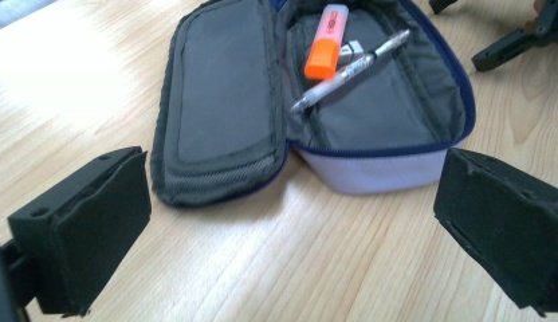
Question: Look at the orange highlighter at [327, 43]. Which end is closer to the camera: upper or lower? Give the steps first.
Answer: Ends: lower [317, 80]; upper [337, 4]
Axis, upper to lower (right, down, forward): x=-0.24, y=0.77, z=-0.59
Result: lower

